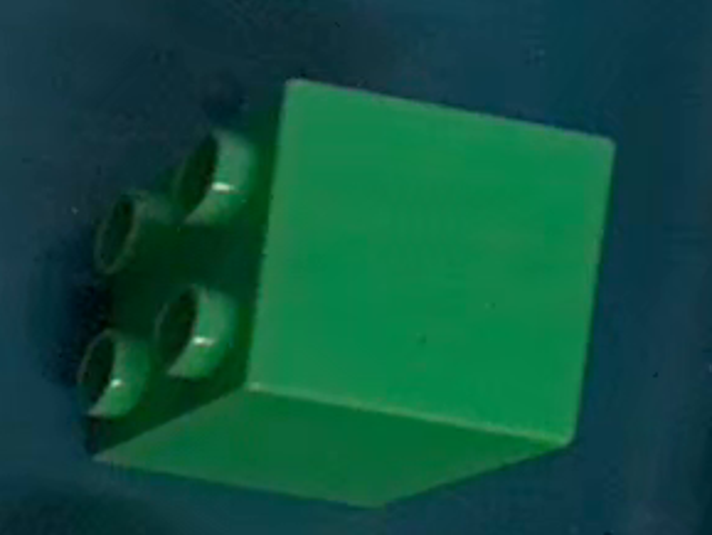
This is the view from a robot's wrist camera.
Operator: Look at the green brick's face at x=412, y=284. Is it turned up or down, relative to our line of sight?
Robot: Up
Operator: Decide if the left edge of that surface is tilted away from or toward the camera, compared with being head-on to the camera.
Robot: Toward
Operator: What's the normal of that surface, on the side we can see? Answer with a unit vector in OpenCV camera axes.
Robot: x=0.57, y=-0.25, z=-0.78
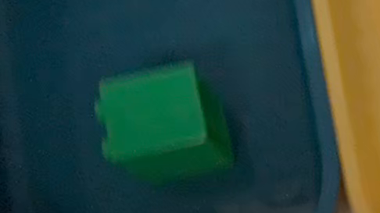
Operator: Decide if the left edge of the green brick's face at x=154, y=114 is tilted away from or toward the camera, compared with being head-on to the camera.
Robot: Away
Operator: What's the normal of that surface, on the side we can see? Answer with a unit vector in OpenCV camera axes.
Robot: x=-0.40, y=-0.33, z=-0.86
